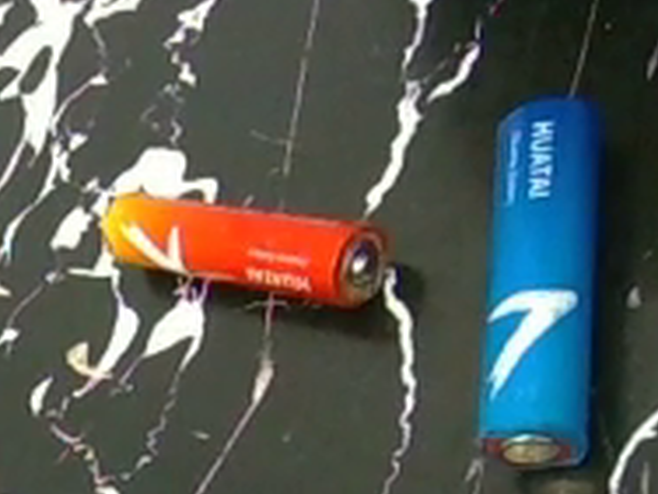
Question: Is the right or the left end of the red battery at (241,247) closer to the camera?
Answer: The right end.

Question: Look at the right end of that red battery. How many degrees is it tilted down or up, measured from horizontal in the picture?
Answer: Down by 10°.

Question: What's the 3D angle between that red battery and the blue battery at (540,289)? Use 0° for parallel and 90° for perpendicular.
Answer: 63°.

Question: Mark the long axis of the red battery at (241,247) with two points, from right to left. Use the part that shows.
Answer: (387,272) and (102,224)

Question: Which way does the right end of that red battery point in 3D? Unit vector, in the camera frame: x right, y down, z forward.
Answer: x=0.78, y=0.17, z=-0.61

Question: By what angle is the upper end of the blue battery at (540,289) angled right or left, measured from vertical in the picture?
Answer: Right by 4°.

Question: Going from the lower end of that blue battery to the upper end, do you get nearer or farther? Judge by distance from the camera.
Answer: Farther.

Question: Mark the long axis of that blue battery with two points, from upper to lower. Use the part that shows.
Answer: (553,100) and (528,467)

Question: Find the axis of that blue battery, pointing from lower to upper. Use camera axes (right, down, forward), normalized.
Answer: x=0.04, y=-0.83, z=0.56

